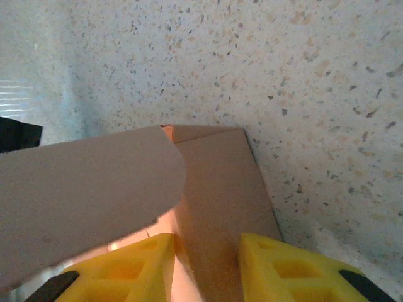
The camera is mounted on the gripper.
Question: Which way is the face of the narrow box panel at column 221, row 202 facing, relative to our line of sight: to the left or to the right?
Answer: right

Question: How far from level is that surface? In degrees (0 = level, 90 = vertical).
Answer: 82°

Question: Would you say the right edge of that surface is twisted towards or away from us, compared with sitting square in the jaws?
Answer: away

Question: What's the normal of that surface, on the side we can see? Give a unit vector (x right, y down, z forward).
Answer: (0.57, -0.22, -0.79)

